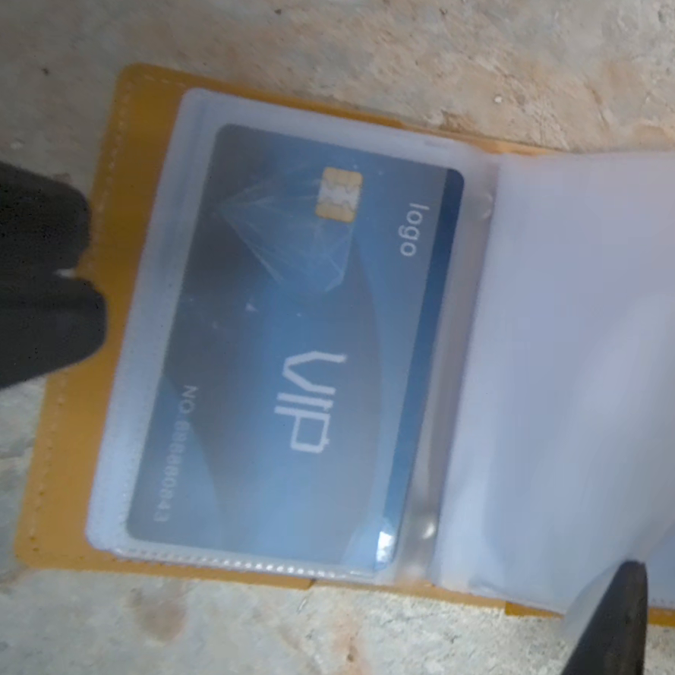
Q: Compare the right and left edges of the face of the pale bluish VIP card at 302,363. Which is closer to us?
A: right
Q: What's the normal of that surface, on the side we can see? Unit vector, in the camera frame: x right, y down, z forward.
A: (-0.44, 0.01, -0.90)
